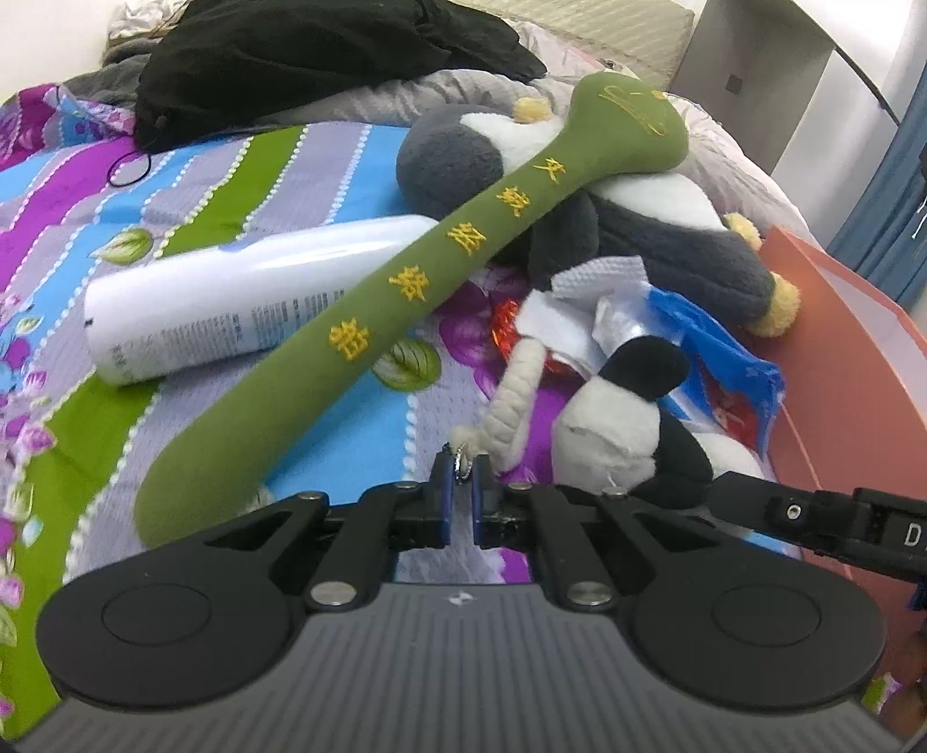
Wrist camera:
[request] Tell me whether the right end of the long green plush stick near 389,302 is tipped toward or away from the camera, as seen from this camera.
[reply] away
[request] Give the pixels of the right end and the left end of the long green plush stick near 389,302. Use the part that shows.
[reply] 662,93 and 146,544
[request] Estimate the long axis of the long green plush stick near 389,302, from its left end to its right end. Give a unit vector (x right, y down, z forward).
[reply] x=0.65, y=-0.68, z=0.36
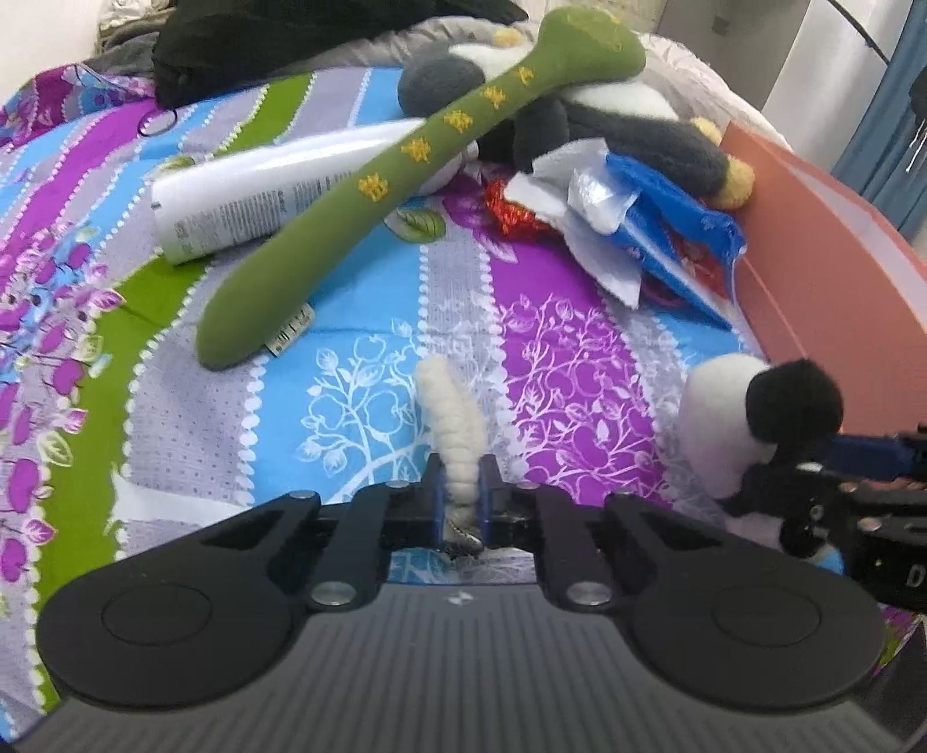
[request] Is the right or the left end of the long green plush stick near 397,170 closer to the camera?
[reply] left
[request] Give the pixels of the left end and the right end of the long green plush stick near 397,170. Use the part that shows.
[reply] 203,364 and 624,19
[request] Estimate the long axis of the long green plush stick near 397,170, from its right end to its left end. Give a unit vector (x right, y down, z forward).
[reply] x=-0.60, y=0.75, z=-0.27
